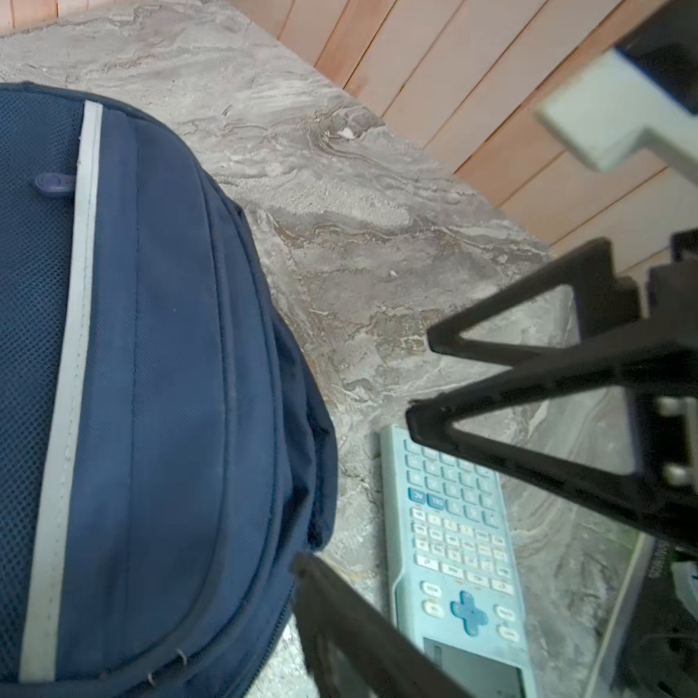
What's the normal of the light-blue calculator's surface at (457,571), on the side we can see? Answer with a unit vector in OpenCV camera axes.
(0.56, -0.46, -0.69)
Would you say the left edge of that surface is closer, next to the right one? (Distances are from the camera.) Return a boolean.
true
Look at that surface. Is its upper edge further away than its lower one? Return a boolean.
true
